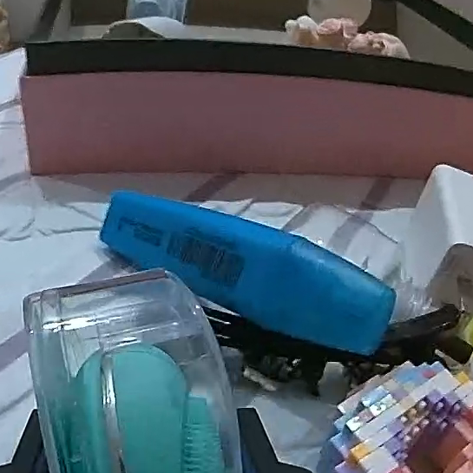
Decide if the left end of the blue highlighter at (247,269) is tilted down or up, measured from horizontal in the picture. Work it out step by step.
Ends: left (105,214); right (388,327)
Result: up
